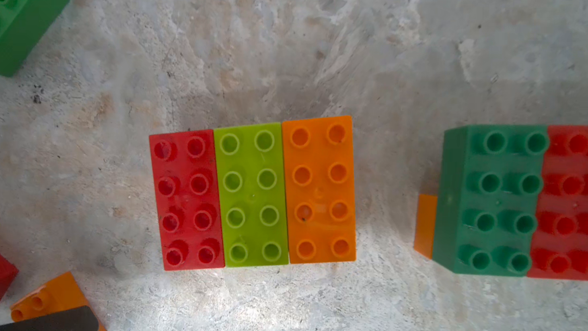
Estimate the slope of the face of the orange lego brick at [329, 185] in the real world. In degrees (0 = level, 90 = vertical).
1 deg
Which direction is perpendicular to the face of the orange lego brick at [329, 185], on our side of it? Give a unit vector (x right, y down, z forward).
x=0.05, y=0.00, z=-1.00
